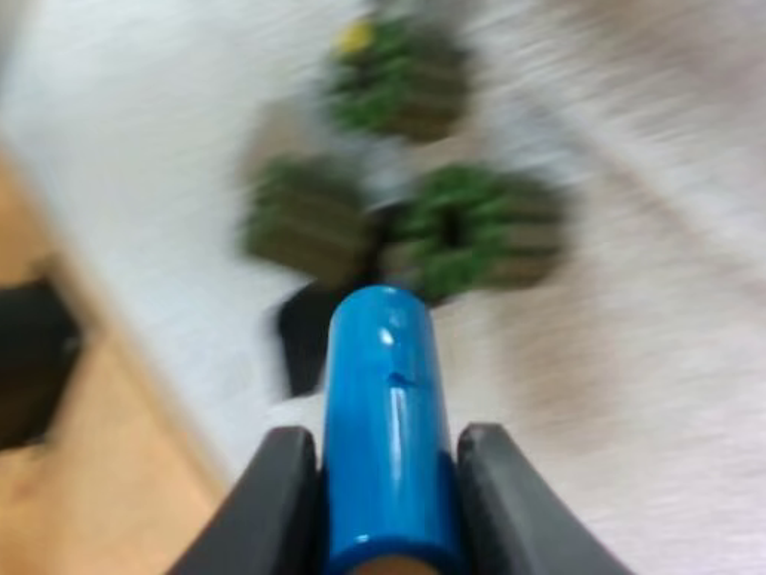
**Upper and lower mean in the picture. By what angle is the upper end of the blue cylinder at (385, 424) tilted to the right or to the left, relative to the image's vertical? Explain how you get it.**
Ends: upper (379, 286); lower (391, 574)
Result: 2° left

